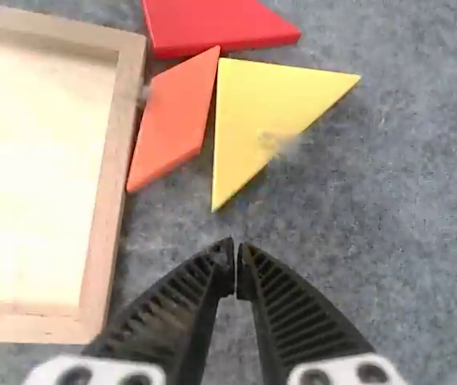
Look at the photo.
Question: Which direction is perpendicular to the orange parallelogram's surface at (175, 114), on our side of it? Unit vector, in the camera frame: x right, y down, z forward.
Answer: (0.15, -0.26, -0.96)

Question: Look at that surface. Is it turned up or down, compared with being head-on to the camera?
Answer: up

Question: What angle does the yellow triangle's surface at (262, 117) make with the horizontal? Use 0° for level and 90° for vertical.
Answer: 2 deg

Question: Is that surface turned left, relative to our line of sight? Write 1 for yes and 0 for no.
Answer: 0

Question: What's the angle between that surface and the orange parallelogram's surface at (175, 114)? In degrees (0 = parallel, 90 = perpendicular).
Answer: 3 deg

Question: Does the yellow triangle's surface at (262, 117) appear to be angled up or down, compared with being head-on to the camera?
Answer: up

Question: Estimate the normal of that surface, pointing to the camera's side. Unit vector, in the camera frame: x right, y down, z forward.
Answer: (0.14, -0.20, -0.97)

